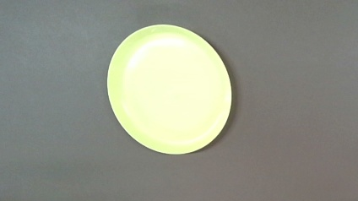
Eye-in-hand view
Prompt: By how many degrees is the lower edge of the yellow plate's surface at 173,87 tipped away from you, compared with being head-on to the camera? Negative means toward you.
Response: 3

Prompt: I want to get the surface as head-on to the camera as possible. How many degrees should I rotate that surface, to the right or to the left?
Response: Turn it 16 deg to the right.

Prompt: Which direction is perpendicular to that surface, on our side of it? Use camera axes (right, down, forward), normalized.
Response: x=-0.25, y=0.09, z=-0.96

